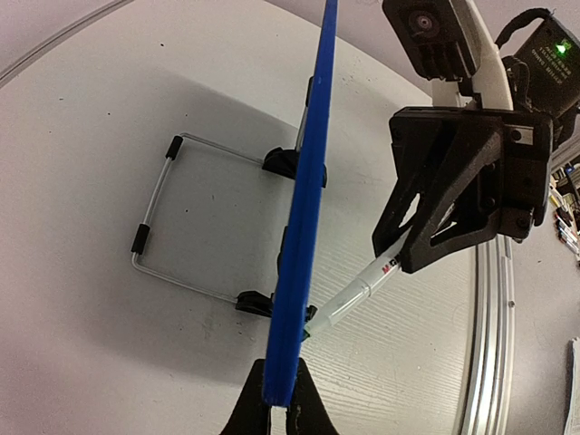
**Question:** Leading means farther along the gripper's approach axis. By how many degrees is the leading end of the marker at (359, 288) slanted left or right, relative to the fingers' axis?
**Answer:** 53° right

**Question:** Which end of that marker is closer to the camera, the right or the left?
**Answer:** The left end

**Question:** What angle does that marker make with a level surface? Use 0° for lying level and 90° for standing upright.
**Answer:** 10°

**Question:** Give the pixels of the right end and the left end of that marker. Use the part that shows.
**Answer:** (413, 235) and (303, 338)

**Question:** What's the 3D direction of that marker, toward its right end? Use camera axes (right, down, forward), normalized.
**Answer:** x=0.76, y=-0.53, z=0.39

